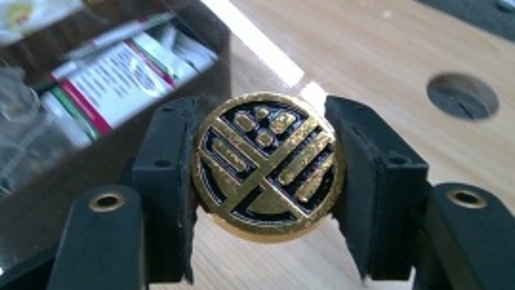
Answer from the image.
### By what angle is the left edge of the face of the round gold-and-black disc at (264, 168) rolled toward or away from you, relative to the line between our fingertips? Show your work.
Normal (right, down, forward): (0.03, -0.49, -0.87)
Line between the fingertips: (1.00, 0.00, 0.09)
Result: Away by 3°

